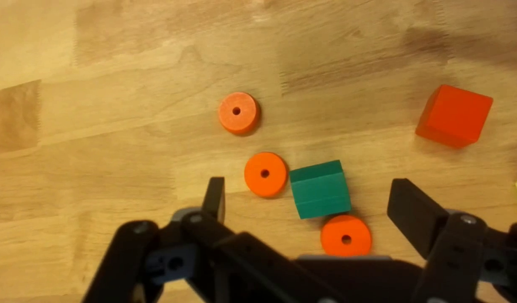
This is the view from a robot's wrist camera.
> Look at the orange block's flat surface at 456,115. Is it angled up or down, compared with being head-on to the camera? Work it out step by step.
Normal (right, down, forward): x=-0.24, y=-0.13, z=-0.96
Result: Up.
